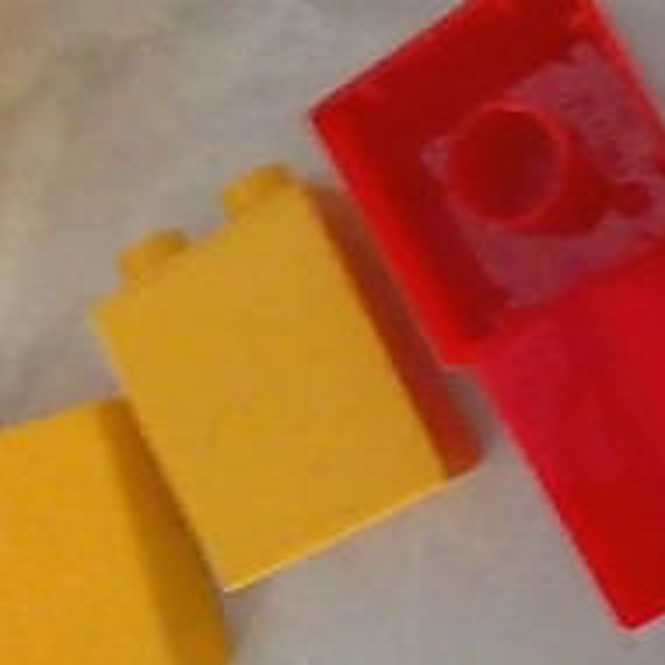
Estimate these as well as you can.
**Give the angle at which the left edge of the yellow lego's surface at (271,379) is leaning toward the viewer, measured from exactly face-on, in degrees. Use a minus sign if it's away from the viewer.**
-23

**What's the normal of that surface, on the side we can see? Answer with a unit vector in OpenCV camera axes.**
(-0.35, 0.02, -0.93)

